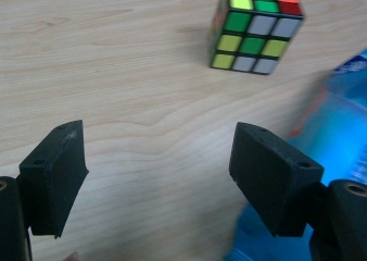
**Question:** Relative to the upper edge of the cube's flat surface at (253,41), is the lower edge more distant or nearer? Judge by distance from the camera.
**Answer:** more distant

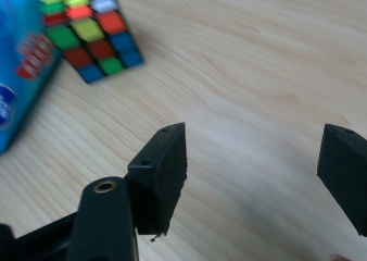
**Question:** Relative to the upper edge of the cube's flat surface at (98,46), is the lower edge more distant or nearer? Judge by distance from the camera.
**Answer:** more distant

